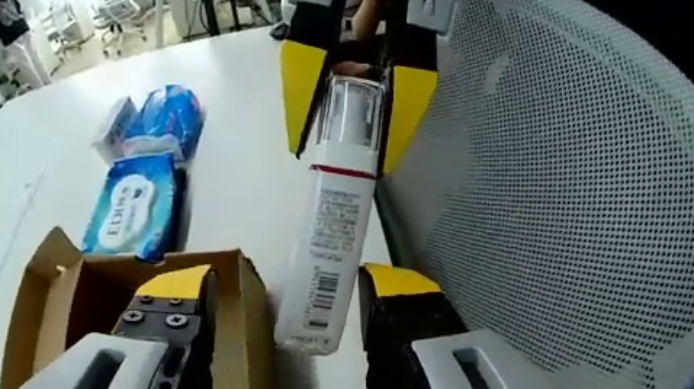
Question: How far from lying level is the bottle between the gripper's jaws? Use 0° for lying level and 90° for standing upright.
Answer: 33 deg

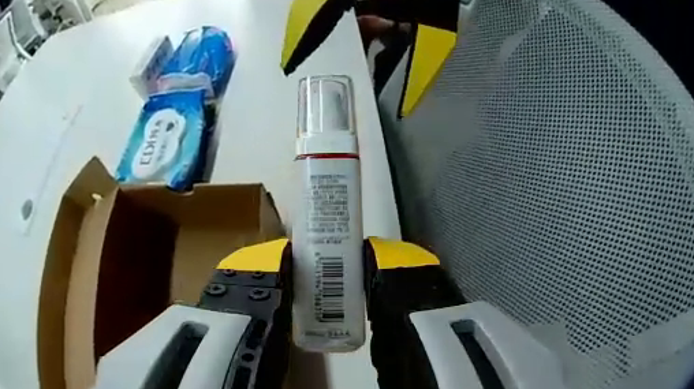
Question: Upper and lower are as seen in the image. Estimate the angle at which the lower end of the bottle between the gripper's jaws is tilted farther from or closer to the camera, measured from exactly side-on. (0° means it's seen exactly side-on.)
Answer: 7 deg closer to the camera

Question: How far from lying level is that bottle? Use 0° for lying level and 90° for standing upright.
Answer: 16 deg

